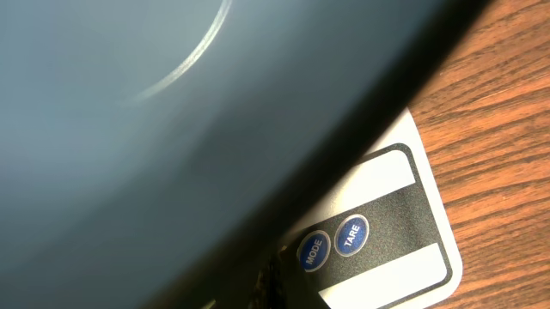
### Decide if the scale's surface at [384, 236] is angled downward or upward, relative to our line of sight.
downward

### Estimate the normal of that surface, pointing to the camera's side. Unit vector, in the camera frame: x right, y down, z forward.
x=0.02, y=0.11, z=-0.99

